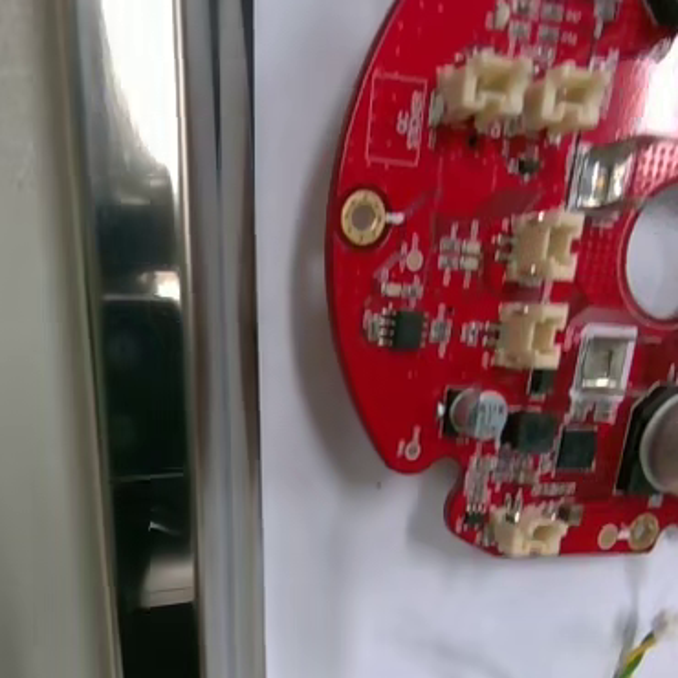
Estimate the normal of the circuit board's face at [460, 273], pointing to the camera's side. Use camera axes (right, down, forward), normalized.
[0.26, -0.04, -0.97]

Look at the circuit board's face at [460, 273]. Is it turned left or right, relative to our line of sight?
Right

